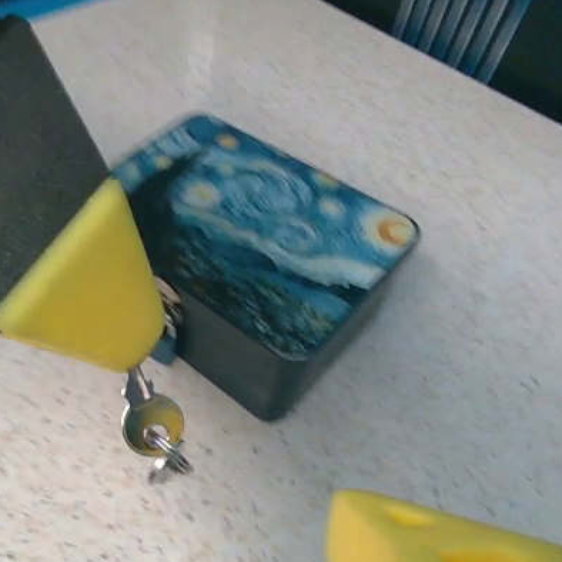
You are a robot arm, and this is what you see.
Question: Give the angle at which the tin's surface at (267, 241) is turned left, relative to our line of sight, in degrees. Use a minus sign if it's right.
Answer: -10

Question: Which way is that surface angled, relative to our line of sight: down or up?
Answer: up

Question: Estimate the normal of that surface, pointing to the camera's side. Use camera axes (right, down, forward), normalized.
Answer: x=0.15, y=-0.64, z=-0.75

